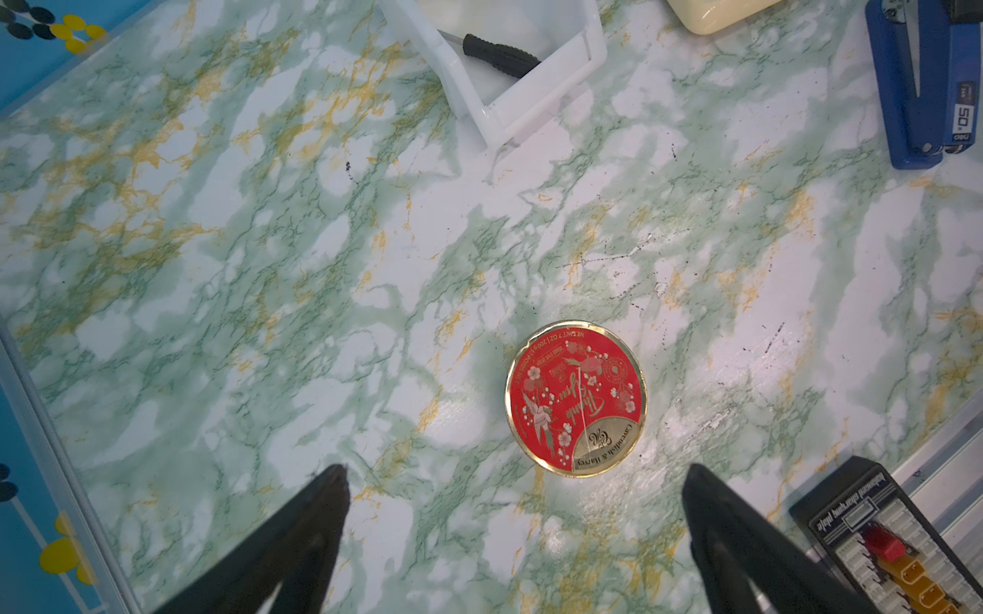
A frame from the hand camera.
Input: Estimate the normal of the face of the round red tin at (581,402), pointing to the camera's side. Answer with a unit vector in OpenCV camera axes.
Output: x=-0.09, y=-0.08, z=-0.99
